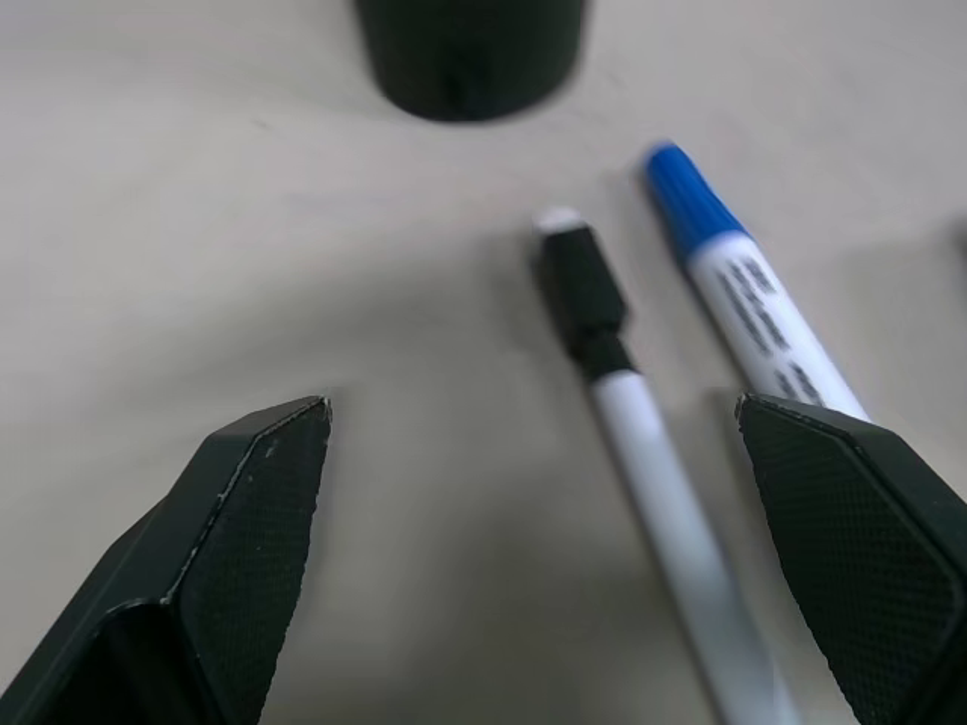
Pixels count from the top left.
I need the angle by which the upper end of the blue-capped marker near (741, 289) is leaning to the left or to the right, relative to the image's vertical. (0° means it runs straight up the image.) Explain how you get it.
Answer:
Ends: upper (653, 150); lower (831, 435)
Result: 32 degrees left
